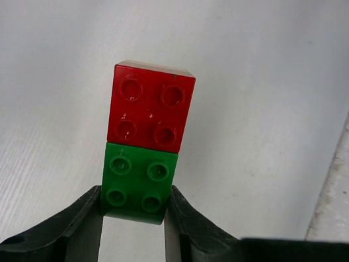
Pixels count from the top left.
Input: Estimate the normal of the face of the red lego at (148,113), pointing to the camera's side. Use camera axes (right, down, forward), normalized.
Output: (0.07, 0.23, -0.97)
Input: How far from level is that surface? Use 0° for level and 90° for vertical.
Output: 23 degrees
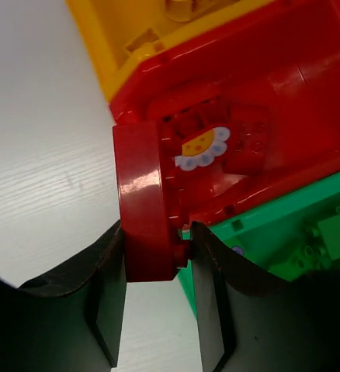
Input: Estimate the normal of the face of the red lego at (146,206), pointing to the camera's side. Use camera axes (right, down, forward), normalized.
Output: (-0.15, -0.06, -0.99)
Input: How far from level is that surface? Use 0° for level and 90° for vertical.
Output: 4 degrees
